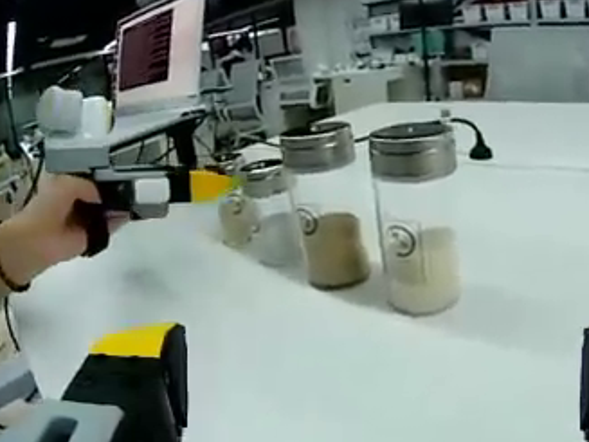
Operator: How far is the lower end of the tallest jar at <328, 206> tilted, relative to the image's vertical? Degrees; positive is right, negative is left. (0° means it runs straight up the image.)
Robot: 10
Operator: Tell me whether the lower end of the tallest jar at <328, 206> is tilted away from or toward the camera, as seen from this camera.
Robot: away
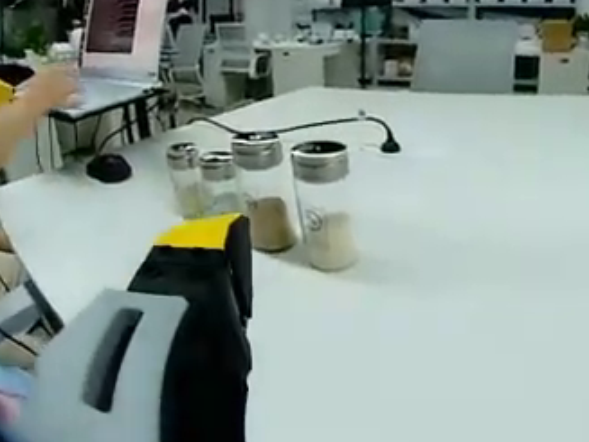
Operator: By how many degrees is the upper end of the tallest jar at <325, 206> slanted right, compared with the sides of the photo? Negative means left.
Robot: -8
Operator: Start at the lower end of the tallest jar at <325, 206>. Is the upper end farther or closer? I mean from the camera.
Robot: closer
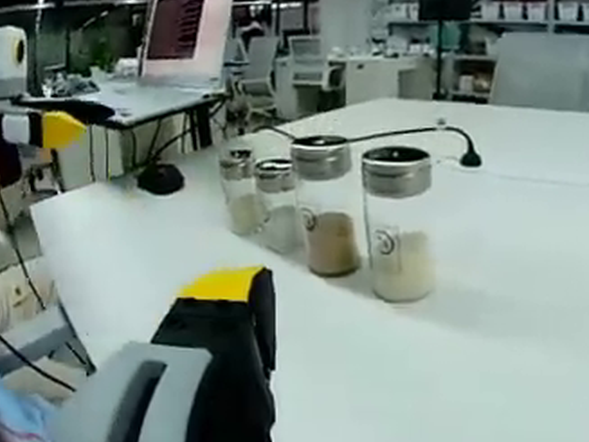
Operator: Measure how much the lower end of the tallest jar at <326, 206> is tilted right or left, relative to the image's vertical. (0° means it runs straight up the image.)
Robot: right by 6°
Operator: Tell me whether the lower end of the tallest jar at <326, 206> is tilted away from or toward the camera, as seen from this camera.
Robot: away
